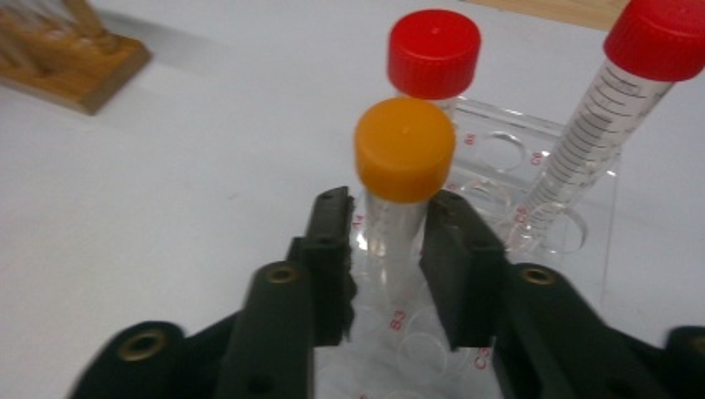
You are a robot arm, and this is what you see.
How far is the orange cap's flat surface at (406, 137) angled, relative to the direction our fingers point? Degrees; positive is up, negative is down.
45
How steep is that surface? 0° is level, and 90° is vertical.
5°
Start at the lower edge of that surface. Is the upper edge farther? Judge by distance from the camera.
Yes
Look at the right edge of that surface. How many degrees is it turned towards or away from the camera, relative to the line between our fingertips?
4° towards the camera
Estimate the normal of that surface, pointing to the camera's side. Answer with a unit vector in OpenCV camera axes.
[-0.06, -0.45, -0.89]
